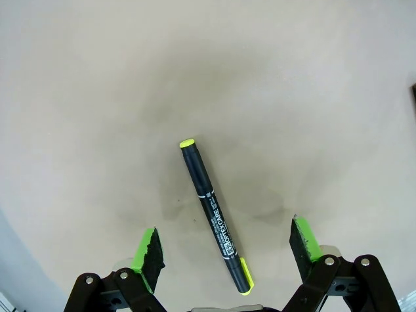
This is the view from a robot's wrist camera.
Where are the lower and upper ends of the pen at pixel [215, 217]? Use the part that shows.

[247, 294] and [185, 140]

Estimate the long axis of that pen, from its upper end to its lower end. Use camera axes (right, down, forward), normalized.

[0.34, 0.91, 0.25]

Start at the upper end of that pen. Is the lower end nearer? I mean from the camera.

nope

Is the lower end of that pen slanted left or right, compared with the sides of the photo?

right

